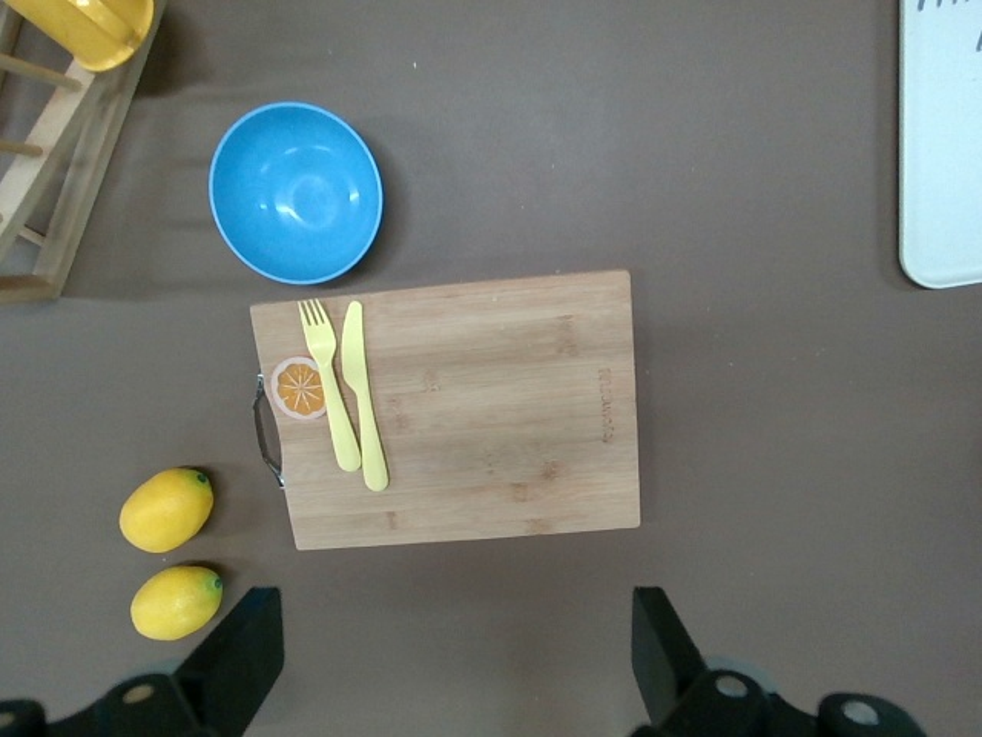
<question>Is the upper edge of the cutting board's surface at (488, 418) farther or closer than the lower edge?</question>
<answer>Closer</answer>
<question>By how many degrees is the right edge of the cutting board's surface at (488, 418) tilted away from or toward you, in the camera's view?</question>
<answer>Toward by 3°</answer>
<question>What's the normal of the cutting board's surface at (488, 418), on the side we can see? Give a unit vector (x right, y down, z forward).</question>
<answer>x=-0.04, y=0.23, z=-0.97</answer>
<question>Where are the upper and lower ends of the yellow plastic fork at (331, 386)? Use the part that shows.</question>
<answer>(311, 299) and (351, 471)</answer>
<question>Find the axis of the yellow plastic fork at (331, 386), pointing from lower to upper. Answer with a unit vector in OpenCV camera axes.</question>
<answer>x=-0.17, y=-0.97, z=-0.20</answer>
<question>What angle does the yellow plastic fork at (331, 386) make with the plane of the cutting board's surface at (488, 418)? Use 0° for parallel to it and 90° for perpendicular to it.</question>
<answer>1°</answer>
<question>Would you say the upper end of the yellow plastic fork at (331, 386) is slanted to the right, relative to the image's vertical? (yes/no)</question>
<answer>No</answer>
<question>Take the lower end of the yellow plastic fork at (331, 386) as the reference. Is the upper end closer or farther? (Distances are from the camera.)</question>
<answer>Closer</answer>
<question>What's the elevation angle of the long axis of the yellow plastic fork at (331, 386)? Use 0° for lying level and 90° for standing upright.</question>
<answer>0°</answer>
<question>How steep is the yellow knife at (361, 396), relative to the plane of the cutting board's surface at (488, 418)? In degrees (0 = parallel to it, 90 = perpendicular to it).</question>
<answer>1°</answer>
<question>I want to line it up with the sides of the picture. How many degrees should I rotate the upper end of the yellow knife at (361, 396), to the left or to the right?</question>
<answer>Turn it right by 11°</answer>
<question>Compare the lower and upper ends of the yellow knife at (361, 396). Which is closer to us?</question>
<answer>Upper</answer>
